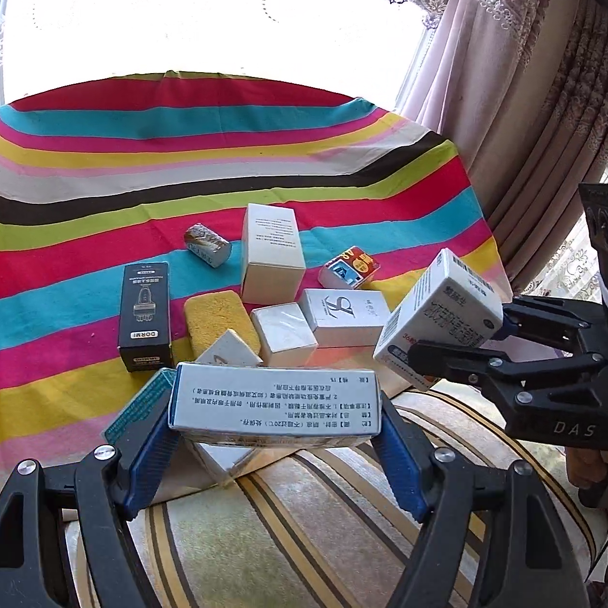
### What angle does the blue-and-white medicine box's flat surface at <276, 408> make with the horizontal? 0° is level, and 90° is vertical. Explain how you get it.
Normal (right, down, forward): [0.09, -0.55, -0.83]
Up: [0.29, -0.63, -0.72]
Result: 14 degrees

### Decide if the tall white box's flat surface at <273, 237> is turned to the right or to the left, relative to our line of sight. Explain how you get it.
Normal (right, down, forward): [0.28, -0.62, -0.73]
Result: To the right

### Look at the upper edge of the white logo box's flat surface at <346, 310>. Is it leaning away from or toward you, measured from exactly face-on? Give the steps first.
Normal (right, down, forward): [0.31, -0.60, -0.74]
Result: Away from me

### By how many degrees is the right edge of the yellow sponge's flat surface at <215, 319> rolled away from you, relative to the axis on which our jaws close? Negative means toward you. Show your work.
Normal (right, down, forward): [0.24, -0.62, -0.74]
Line between the fingertips: [0.99, 0.01, 0.11]
Result: 9

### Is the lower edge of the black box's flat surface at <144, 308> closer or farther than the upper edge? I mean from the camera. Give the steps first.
Normal (right, down, forward): [0.29, -0.62, -0.73]
Result: Closer

